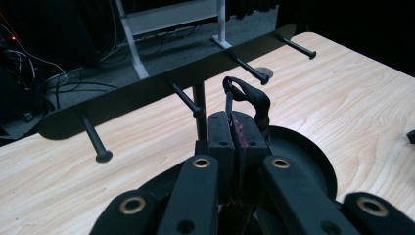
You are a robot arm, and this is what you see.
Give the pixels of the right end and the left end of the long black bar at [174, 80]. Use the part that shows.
[296, 31] and [40, 134]
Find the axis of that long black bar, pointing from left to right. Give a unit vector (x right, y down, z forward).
(0.81, -0.42, 0.41)
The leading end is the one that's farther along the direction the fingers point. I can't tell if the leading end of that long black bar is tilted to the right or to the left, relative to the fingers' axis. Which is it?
Right
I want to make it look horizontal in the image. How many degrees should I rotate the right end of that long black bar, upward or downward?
Turn it down by 22 degrees
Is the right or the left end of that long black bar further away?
Right
